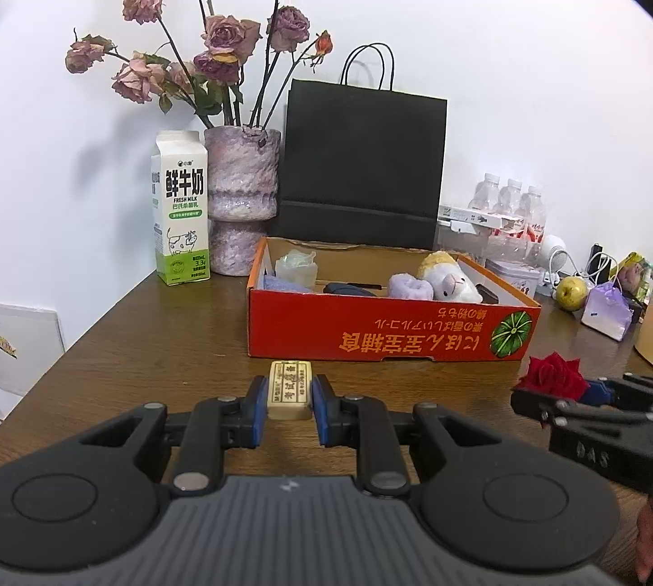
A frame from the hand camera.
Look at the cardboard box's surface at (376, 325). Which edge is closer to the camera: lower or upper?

upper

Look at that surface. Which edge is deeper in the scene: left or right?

right

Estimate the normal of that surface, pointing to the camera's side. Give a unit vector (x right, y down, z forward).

[0.10, 0.41, -0.90]

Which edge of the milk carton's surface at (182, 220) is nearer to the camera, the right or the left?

left

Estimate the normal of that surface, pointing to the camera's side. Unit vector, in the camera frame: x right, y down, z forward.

[0.64, 0.32, -0.70]

